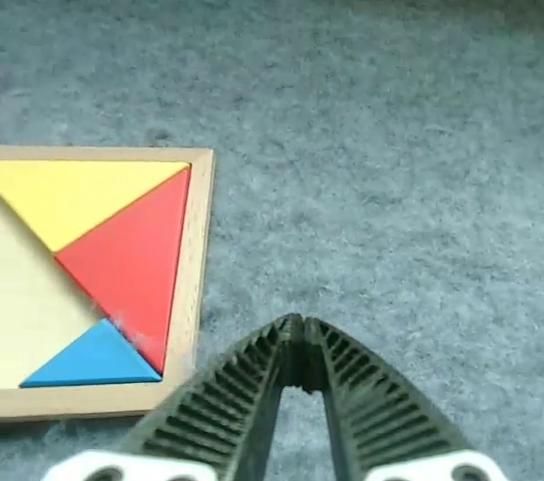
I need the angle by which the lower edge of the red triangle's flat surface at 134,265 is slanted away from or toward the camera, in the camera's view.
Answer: Toward by 30°.
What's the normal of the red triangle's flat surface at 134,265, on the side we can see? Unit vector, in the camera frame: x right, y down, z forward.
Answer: x=0.00, y=-0.53, z=-0.85
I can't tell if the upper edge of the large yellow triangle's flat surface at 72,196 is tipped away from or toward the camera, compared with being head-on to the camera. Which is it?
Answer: Away.
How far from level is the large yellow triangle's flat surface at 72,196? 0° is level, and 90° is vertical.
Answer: 0°.
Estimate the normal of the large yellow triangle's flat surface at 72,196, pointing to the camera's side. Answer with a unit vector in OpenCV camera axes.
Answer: x=-0.03, y=-0.54, z=-0.84
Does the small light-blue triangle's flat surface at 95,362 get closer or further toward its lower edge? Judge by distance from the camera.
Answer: Closer.
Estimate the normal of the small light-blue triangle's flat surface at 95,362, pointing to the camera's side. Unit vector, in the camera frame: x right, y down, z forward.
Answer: x=-0.02, y=-0.52, z=-0.85
